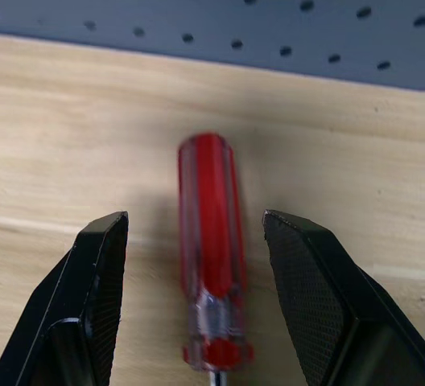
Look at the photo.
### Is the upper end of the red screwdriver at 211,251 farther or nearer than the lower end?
Farther

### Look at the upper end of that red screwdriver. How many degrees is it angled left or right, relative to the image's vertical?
5° left

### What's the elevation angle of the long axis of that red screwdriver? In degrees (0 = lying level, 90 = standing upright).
1°

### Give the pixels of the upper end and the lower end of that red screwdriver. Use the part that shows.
202,134 and 222,385

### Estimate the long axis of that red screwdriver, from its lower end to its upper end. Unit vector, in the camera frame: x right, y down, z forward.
x=-0.08, y=-0.91, z=0.42

